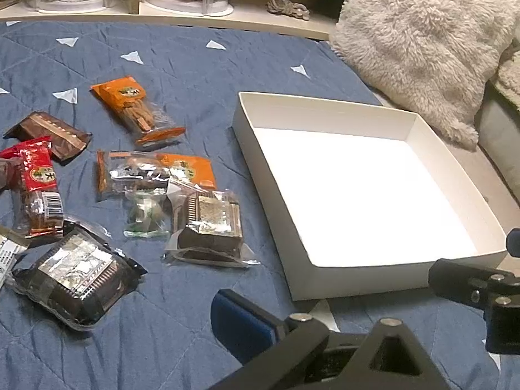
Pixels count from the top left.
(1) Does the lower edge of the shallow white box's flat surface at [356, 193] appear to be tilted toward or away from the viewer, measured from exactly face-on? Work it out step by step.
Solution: Normal (right, down, forward): x=0.28, y=-0.72, z=-0.63
Result: toward
